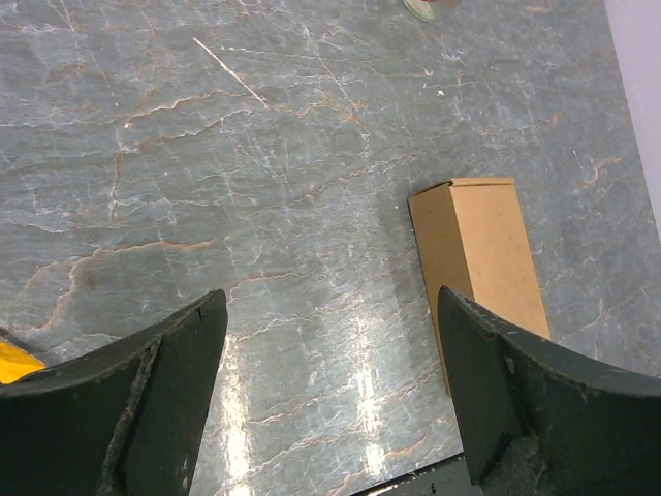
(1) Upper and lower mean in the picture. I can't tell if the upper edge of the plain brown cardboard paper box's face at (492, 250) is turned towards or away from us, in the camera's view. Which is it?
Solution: Away from us.
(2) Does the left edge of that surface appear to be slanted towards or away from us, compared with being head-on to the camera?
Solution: Towards us.
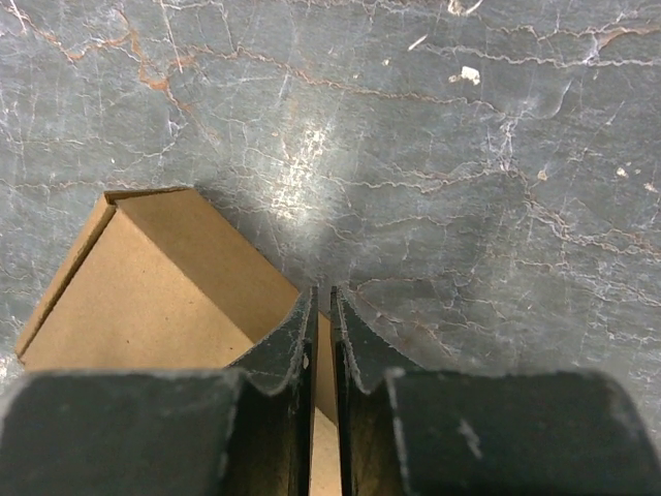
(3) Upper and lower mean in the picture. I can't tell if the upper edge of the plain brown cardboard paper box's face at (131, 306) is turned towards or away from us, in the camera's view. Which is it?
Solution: Towards us.
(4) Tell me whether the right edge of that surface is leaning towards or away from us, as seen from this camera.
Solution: Towards us.
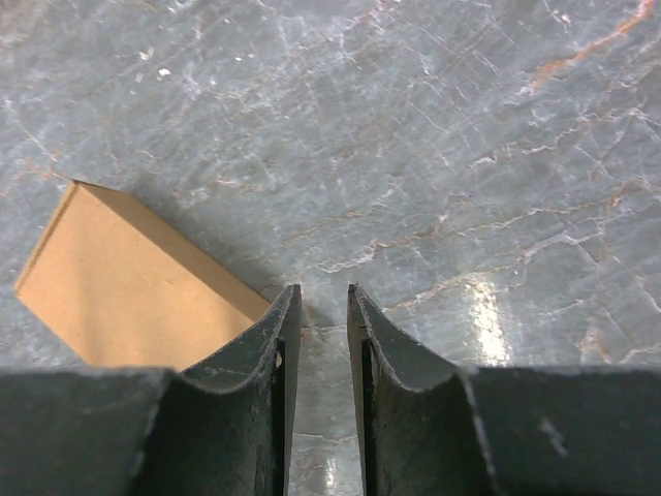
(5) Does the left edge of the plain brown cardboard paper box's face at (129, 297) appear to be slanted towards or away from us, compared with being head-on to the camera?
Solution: Away from us.
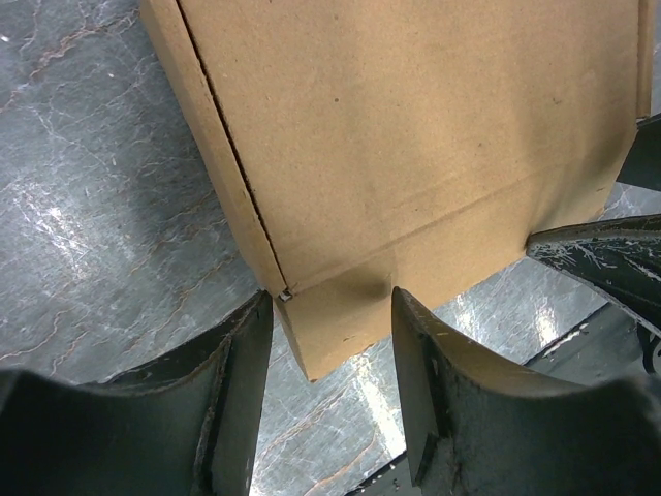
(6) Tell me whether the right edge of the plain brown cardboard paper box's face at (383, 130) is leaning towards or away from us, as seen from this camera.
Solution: Away from us.
